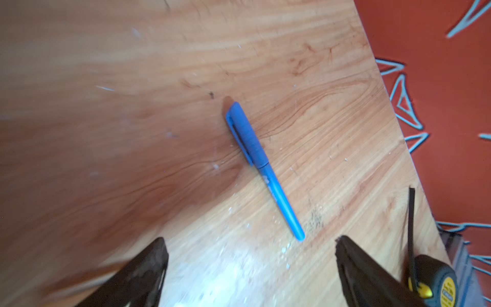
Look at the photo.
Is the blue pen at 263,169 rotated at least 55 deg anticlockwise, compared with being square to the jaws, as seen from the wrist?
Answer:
No.
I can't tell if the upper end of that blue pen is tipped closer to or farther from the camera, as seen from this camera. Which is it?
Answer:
Closer.
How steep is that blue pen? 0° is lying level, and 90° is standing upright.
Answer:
0 deg.
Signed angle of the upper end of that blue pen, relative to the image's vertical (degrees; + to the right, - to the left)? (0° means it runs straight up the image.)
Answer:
-29
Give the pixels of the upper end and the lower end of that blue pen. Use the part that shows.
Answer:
228,106 and 303,239
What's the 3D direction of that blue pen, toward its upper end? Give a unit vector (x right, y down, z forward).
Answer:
[-0.51, -0.84, -0.15]
